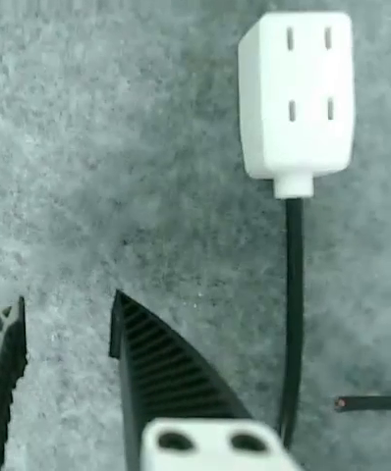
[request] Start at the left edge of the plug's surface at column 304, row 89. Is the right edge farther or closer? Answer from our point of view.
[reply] Farther
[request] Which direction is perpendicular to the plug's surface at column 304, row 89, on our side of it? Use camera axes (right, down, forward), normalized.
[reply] (0.23, 0.03, -0.97)
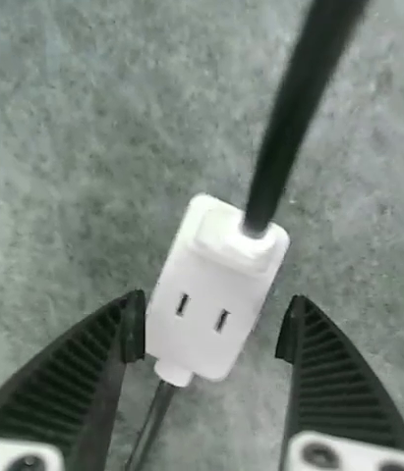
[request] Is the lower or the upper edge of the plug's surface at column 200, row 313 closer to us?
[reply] Upper
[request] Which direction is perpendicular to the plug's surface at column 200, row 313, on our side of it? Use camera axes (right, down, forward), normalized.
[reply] (-0.11, 0.18, -0.98)
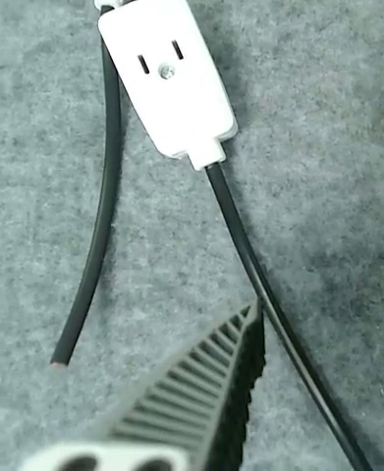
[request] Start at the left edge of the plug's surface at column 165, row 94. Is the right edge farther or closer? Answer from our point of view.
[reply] Closer
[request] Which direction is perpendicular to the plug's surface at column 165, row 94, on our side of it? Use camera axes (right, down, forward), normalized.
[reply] (-0.21, 0.09, -0.97)
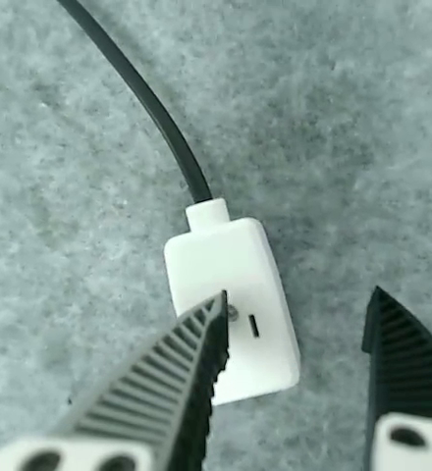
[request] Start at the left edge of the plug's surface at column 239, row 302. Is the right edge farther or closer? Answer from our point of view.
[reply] Closer
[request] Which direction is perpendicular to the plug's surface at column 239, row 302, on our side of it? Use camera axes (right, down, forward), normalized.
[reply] (-0.22, -0.07, -0.97)
